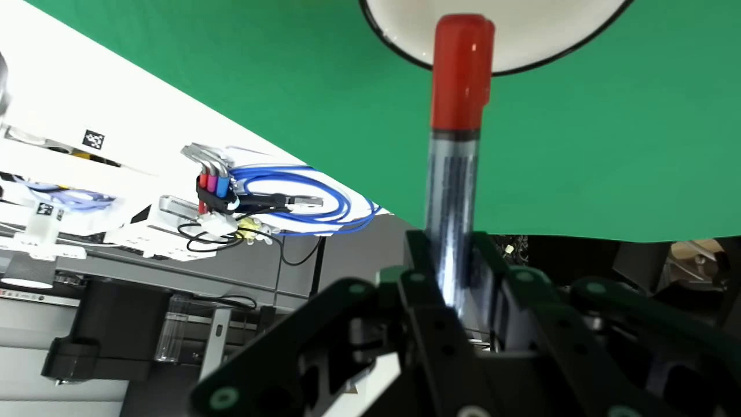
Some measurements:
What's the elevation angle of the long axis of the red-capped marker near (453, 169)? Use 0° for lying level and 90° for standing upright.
50°
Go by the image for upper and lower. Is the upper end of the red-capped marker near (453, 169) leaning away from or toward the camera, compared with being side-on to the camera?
Toward
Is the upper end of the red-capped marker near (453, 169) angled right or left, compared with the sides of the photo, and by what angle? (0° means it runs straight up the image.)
Right by 4°
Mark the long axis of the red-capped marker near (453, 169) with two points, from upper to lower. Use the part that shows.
(464, 14) and (443, 313)
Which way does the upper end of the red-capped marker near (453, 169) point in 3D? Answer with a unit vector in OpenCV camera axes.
(0.01, -0.95, -0.31)
